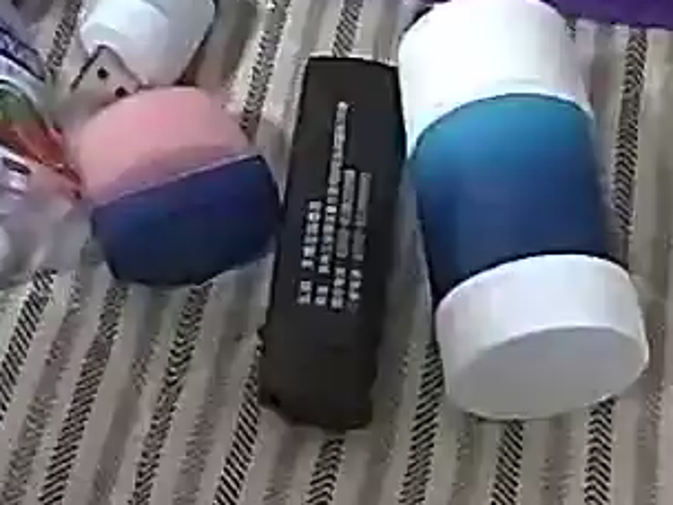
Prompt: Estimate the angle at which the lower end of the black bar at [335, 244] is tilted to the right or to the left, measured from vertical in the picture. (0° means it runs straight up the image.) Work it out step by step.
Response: Ends: lower [315, 431]; upper [356, 57]
Result: to the left by 6°

